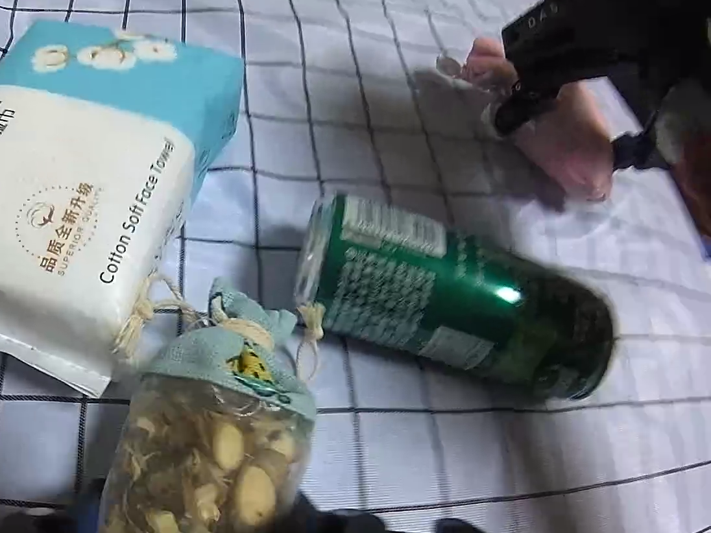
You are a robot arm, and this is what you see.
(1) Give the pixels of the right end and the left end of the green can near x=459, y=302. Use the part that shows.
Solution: x=608, y=369 and x=301, y=247
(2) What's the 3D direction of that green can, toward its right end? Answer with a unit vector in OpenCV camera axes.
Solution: x=0.94, y=0.30, z=0.14
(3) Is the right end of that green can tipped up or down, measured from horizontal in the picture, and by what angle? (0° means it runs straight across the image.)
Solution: down by 22°
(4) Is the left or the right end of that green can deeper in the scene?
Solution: the right end
